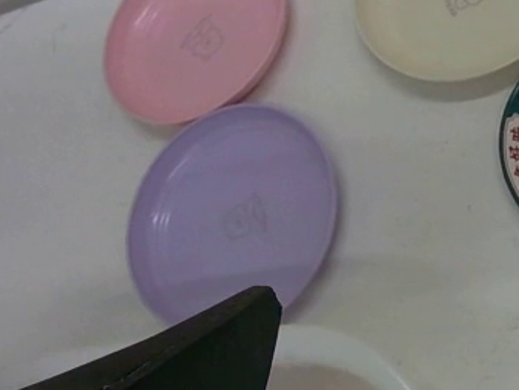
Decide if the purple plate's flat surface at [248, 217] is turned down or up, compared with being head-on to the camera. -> Up
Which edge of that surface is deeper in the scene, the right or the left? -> Left
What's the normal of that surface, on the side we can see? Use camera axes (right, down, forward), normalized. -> x=-0.54, y=-0.28, z=-0.79
